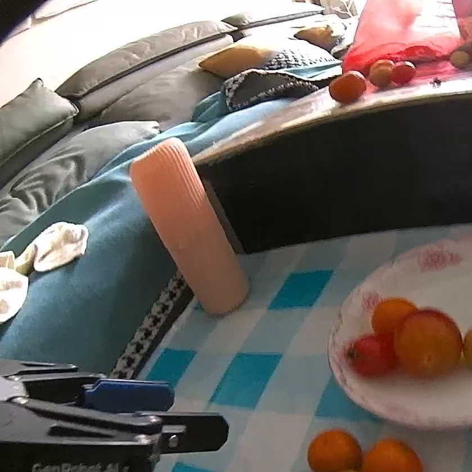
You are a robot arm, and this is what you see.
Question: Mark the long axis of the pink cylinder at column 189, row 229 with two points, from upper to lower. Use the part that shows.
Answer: column 151, row 148 and column 233, row 309

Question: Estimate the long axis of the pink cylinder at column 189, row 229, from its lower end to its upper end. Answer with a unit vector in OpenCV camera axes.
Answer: x=-0.43, y=-0.83, z=-0.35

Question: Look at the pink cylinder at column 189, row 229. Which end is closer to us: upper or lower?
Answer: the upper end

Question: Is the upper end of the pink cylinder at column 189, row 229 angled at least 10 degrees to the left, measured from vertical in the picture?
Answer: yes

